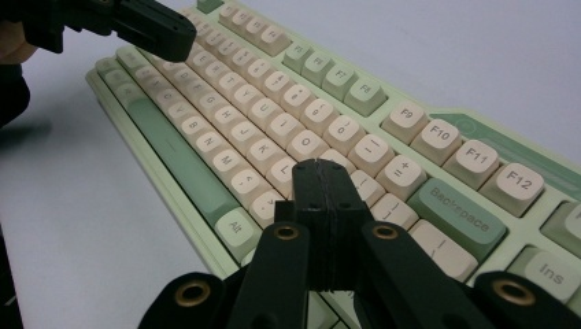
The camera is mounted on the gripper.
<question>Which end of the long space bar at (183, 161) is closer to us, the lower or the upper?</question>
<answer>The lower end.</answer>
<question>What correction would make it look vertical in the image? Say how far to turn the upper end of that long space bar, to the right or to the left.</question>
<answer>Turn it 38° to the right.</answer>
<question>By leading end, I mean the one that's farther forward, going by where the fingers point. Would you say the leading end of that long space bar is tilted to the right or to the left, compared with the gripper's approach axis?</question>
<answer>To the left.</answer>
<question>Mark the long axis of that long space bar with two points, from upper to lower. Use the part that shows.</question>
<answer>(136, 100) and (226, 216)</answer>
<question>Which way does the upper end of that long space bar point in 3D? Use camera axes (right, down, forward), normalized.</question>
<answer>[-0.63, -0.58, 0.51]</answer>
